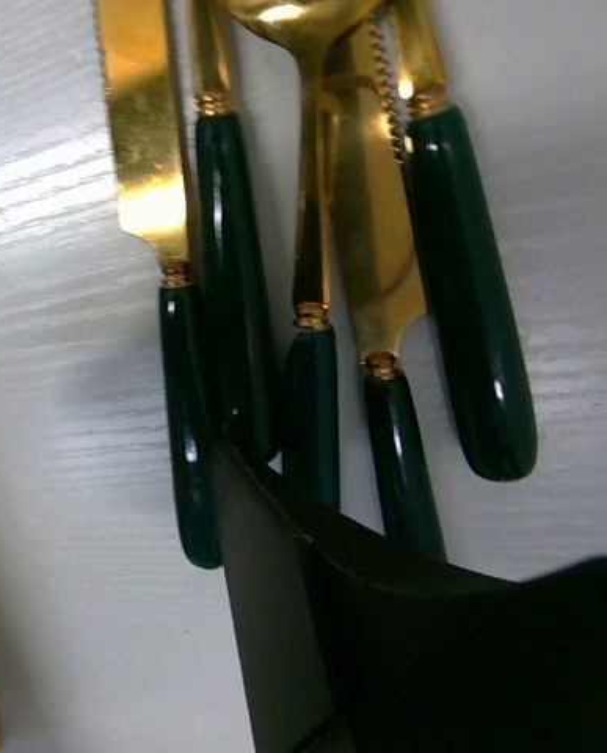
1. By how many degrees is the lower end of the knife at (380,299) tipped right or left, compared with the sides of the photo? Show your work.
Ends: lower (407,559); upper (349,26)
Result: right by 6 degrees
